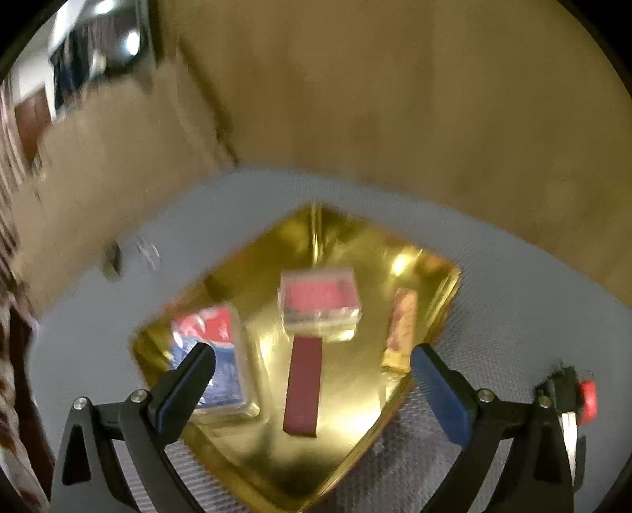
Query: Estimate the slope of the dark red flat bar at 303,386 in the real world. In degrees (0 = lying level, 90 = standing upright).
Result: 1 degree
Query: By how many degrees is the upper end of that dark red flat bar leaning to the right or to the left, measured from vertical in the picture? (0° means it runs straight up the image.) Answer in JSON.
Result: {"direction": "right", "degrees": 3}
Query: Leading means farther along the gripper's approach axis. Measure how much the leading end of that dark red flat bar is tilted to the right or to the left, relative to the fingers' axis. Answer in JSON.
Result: {"direction": "right", "degrees": 2}
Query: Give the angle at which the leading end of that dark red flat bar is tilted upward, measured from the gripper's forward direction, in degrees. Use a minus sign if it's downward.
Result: 32
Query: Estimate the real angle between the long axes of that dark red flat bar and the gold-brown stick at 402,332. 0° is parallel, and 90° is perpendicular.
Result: 19 degrees
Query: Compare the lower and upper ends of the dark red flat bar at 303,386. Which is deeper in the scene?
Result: The upper end
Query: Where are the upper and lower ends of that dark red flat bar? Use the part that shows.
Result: 306,335 and 301,436
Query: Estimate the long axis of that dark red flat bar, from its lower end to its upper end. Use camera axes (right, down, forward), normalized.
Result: [0.03, -0.69, 0.72]
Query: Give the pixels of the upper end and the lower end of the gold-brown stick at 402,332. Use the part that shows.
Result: 409,289 and 393,375
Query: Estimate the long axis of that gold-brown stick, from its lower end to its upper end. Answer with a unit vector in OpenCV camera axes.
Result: [0.35, -0.64, 0.68]
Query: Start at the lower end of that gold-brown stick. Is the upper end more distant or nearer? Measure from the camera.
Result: More distant
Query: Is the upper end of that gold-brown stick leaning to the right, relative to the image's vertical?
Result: Yep
